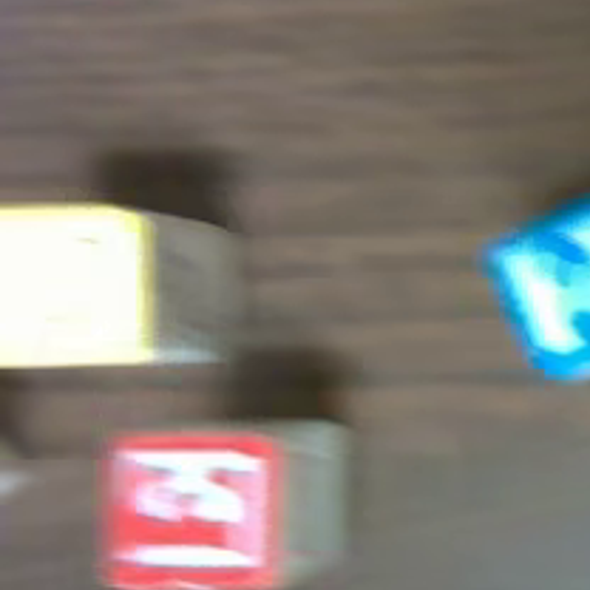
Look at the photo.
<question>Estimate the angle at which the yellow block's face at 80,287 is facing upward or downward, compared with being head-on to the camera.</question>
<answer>2 deg upward</answer>
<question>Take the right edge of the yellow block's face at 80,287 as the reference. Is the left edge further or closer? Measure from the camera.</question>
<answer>further</answer>
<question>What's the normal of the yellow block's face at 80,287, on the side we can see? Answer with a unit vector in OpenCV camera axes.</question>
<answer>(-0.46, -0.02, -0.89)</answer>
